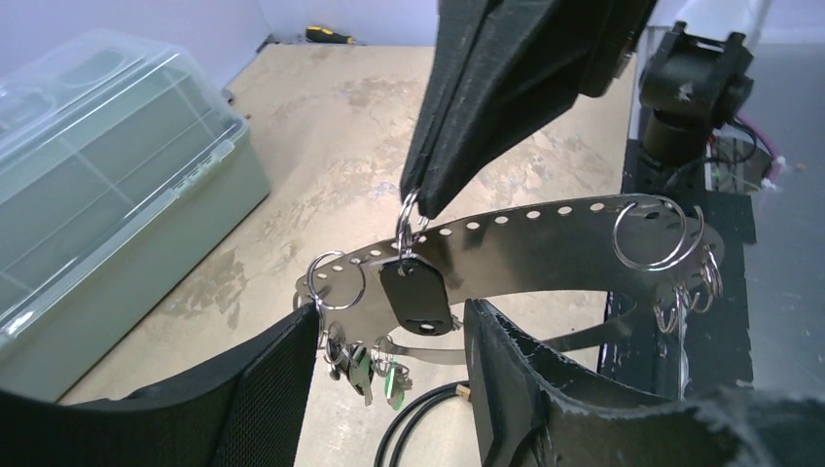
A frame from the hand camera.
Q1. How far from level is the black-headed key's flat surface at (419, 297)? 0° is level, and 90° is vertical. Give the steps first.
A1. Normal (right, down, forward): x=-0.19, y=0.55, z=-0.81
Up: x=-0.20, y=-0.61, z=-0.77
Result: 71 degrees

